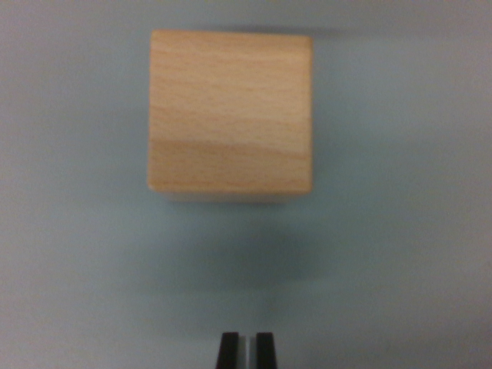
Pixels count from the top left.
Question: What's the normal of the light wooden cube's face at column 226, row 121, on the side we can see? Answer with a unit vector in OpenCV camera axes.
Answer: [0.08, -0.01, -1.00]

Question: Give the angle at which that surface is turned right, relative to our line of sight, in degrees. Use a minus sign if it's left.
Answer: 2

